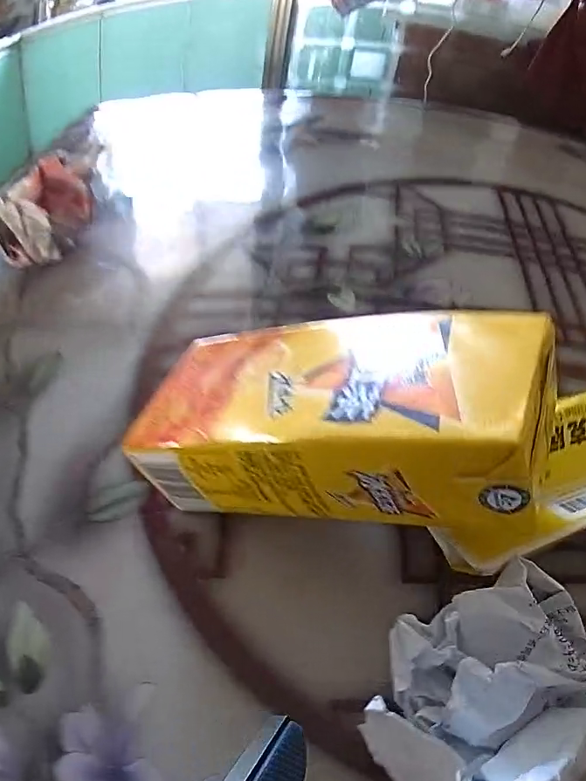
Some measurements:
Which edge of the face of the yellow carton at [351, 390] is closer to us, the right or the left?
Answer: Right
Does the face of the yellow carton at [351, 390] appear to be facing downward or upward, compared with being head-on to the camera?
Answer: Up
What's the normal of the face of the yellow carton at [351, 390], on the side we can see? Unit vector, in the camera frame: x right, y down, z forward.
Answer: [-0.42, -0.71, -0.56]
